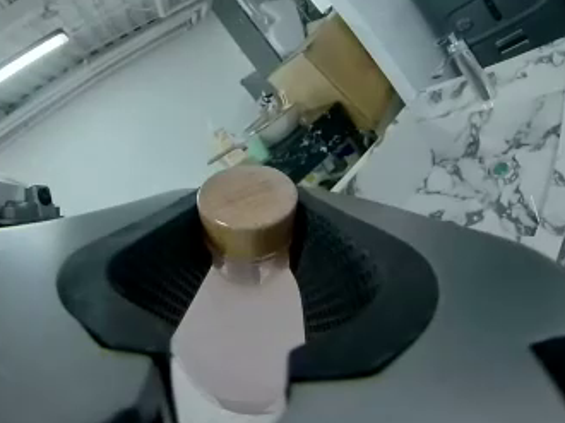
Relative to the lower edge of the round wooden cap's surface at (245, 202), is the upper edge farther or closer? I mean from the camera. farther
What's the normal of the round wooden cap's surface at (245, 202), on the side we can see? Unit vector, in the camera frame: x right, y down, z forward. (0.05, -0.54, -0.84)
